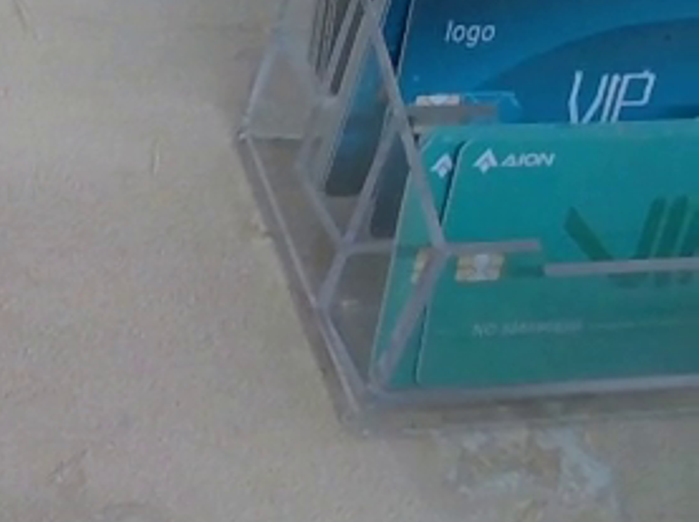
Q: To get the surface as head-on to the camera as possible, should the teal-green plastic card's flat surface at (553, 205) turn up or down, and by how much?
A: Turn it 10 degrees up.
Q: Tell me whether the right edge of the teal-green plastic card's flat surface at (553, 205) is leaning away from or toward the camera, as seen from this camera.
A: Away.
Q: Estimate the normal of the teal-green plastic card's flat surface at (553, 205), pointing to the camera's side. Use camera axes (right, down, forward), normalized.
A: x=0.55, y=0.16, z=-0.82
